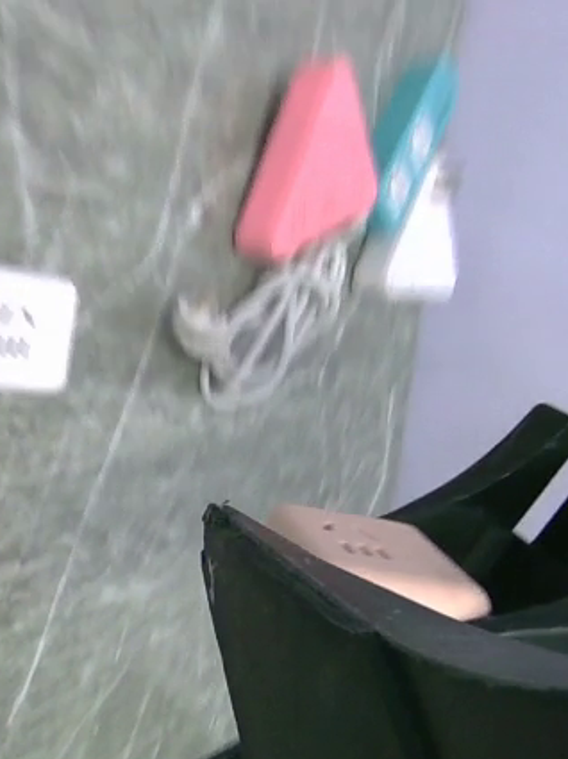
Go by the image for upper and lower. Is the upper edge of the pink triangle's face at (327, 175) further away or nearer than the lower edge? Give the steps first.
Normal (right, down, forward): x=0.84, y=0.27, z=-0.46
Result: nearer
